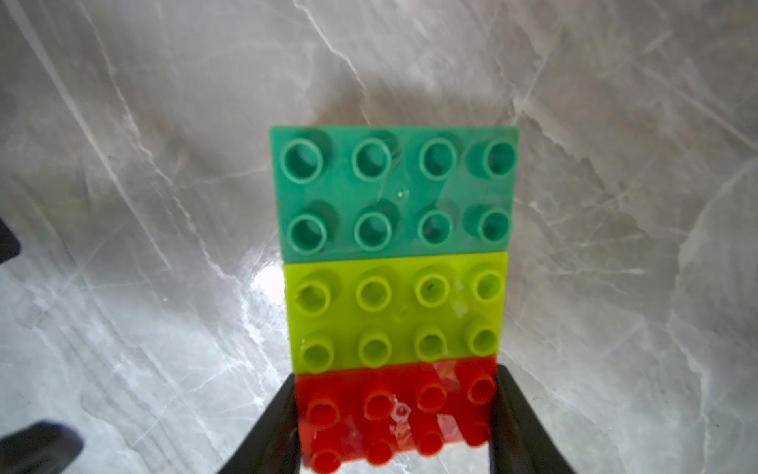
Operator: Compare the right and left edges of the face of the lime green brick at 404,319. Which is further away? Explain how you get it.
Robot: Normal (right, down, forward): x=0.09, y=0.23, z=-0.97
Result: The right edge.
